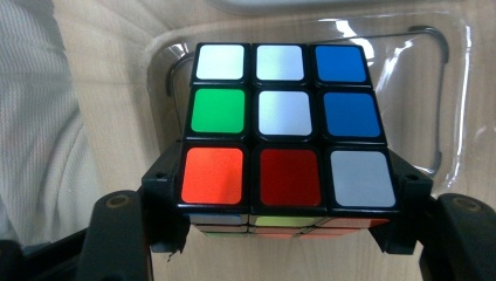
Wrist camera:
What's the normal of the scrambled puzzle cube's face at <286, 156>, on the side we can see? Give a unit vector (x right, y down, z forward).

x=0.00, y=-0.43, z=-0.91

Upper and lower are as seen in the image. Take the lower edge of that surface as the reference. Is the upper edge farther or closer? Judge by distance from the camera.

Farther

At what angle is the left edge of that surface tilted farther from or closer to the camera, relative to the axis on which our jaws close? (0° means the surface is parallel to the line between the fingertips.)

1° farther

